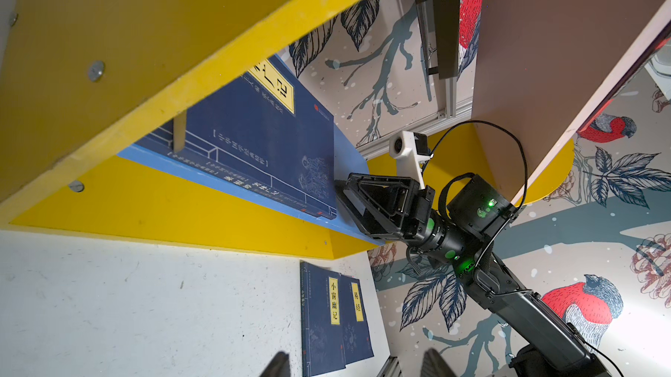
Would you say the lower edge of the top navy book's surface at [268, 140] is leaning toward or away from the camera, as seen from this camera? Toward
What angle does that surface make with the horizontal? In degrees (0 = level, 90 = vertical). 7°
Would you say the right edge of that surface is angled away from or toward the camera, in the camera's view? Away
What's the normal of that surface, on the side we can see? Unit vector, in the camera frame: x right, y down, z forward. x=0.89, y=-0.22, z=-0.40
